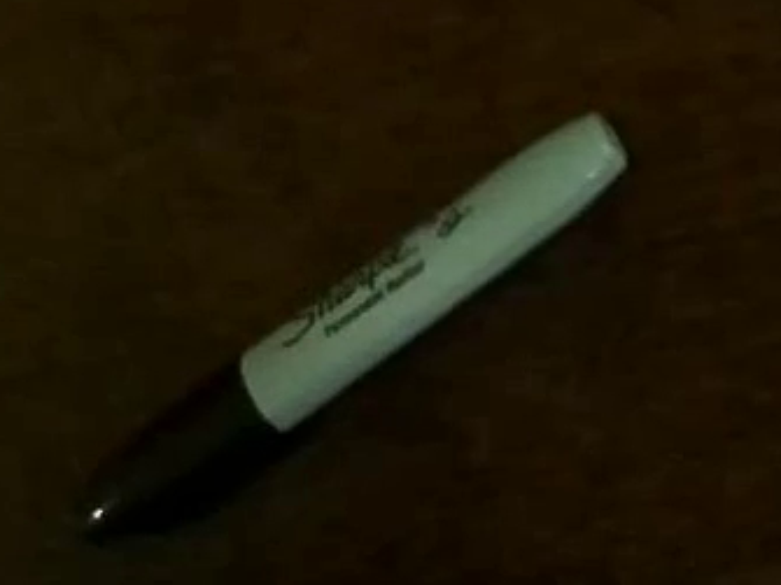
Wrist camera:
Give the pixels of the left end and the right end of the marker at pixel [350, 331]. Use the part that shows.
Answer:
[85, 534] and [612, 130]
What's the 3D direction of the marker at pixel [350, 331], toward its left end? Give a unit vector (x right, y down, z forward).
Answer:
(-0.75, 0.58, 0.33)
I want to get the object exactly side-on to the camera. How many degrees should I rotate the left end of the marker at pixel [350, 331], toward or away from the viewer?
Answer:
Turn it toward the viewer by 22°.
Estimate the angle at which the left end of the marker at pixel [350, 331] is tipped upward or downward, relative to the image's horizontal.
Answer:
Down by 37°.
